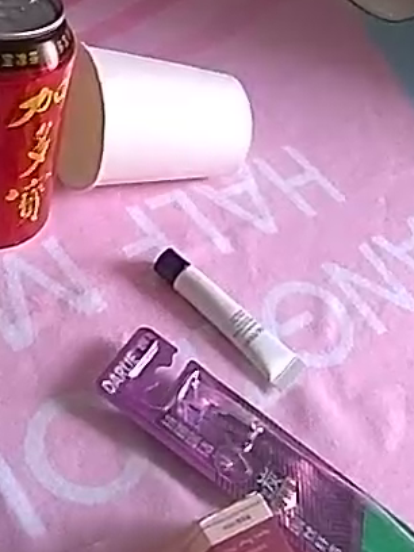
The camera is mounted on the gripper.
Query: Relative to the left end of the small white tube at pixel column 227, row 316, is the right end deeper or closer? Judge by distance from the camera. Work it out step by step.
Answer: Ends: right column 293, row 379; left column 158, row 254
Axis, left to right (right, down, forward): [0.75, 0.63, -0.19]
Result: closer
